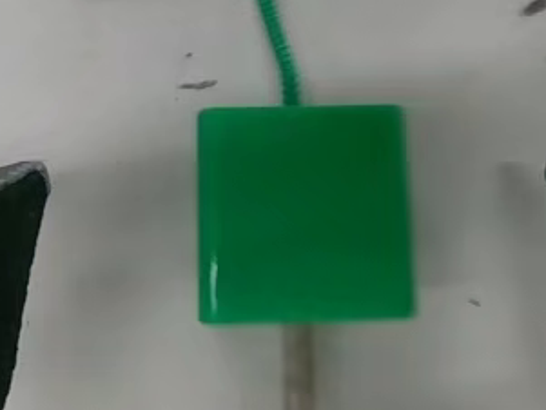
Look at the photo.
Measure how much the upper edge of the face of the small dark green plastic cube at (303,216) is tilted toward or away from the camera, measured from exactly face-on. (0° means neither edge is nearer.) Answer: Away from the camera by 1°.
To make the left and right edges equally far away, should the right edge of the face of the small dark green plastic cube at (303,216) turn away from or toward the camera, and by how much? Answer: Turn it toward the camera by 4°.
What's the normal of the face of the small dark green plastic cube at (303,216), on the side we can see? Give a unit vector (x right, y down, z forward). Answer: x=0.02, y=-0.04, z=-1.00
